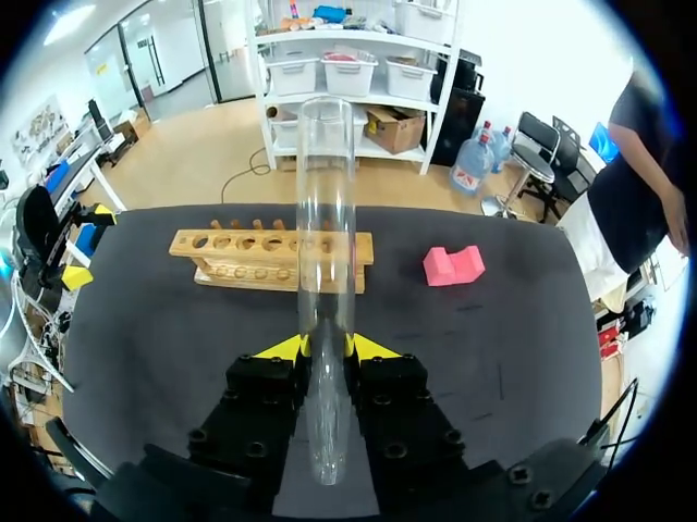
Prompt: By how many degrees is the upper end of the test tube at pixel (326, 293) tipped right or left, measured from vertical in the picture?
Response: left by 1 degree

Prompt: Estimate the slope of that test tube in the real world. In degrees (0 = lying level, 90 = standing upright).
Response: 29 degrees

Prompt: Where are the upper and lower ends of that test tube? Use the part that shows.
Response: (327, 97) and (330, 484)

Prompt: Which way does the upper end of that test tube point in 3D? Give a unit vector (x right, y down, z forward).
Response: [-0.01, -1.00, 0.02]

